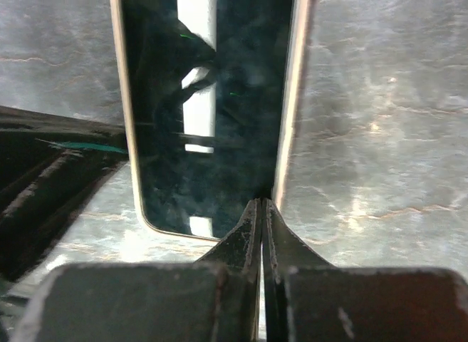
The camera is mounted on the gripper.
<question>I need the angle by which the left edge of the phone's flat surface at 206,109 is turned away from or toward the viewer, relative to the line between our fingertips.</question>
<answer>Away by 10 degrees</answer>
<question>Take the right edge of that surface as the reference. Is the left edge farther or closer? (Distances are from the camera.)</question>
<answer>Farther</answer>
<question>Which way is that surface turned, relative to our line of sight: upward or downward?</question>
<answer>Down</answer>
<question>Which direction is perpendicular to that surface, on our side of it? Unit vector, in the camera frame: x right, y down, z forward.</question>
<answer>(-0.26, 0.33, -0.91)</answer>
